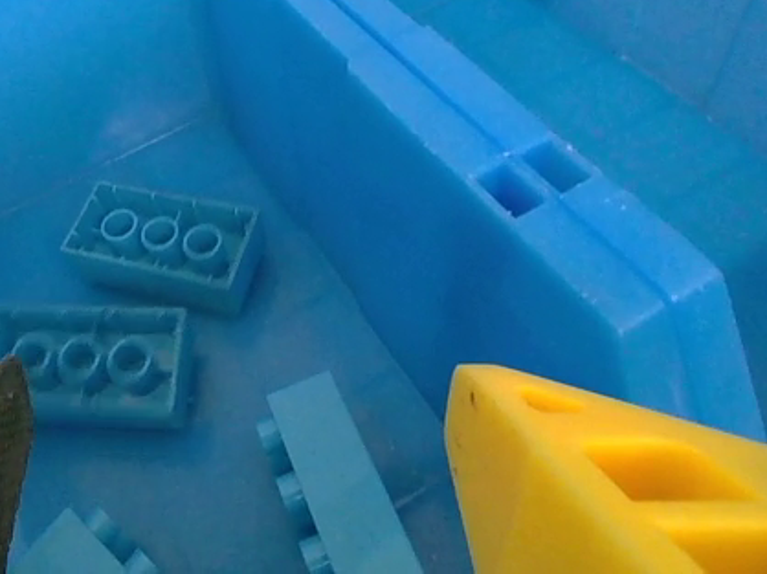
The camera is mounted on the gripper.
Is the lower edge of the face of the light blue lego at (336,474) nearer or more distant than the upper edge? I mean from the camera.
nearer
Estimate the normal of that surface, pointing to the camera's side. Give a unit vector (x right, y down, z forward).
(-0.03, -0.50, -0.86)
